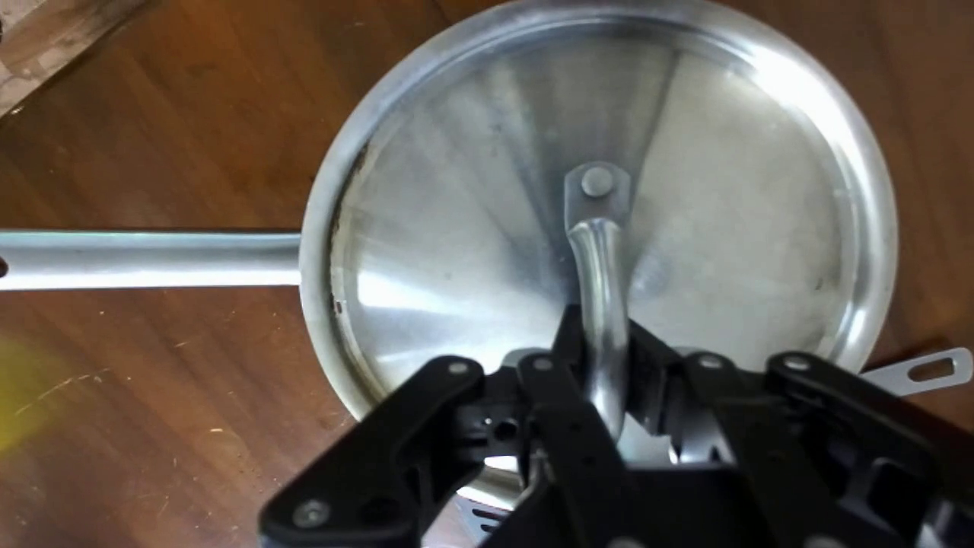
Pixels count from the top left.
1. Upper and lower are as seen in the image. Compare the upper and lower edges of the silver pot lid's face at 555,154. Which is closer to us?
Upper.
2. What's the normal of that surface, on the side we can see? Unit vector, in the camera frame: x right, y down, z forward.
[-0.09, 0.34, -0.93]
